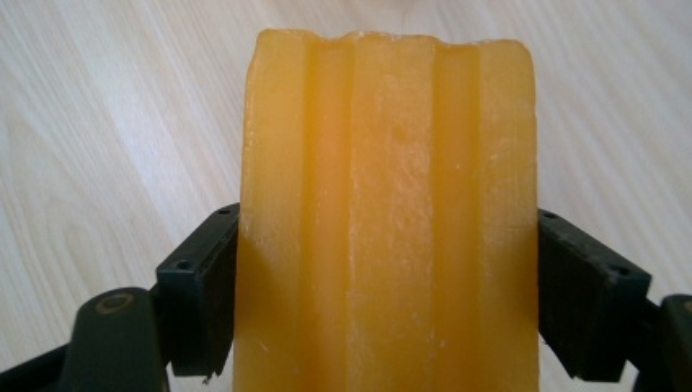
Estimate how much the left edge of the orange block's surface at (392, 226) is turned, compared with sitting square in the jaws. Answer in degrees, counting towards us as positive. 0
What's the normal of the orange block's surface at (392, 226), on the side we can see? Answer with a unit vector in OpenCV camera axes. (0.01, -0.07, -1.00)
